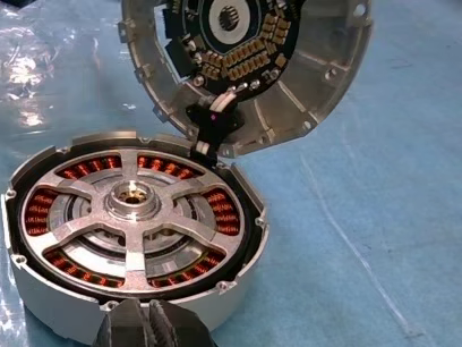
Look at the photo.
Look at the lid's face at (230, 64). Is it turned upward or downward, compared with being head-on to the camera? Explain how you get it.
Normal (right, down, forward): (-0.50, 0.33, -0.80)
Result: Down.
